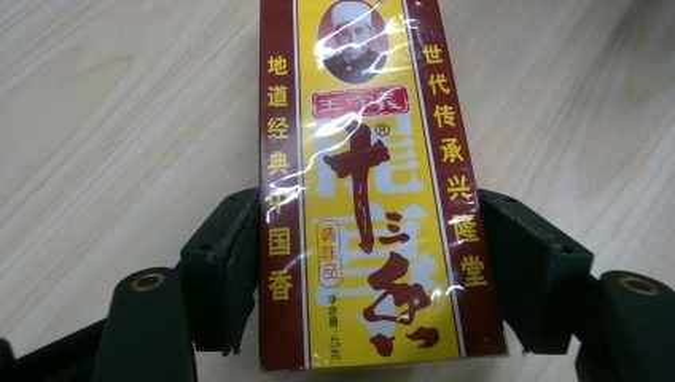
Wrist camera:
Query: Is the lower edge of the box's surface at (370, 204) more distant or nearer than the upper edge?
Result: Nearer
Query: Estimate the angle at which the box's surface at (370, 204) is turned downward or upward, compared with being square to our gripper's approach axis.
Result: 36° up
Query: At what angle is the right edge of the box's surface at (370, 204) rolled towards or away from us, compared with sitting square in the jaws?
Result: 1° towards
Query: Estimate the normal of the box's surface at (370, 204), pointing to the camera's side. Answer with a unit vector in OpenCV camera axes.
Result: x=-0.01, y=-0.32, z=-0.95
